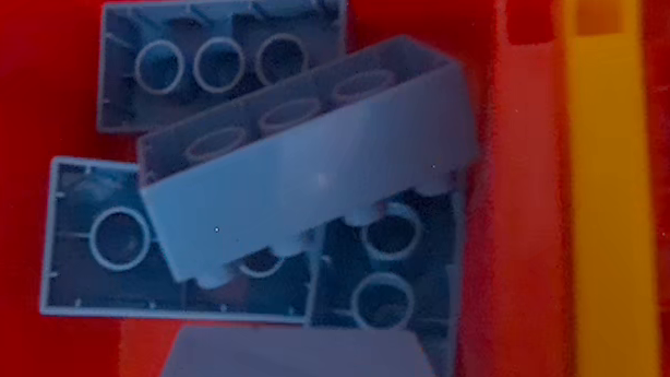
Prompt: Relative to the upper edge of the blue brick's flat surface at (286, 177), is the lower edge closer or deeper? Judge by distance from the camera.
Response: Deeper

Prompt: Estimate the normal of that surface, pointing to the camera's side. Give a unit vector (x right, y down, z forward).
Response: (0.17, 0.22, -0.96)

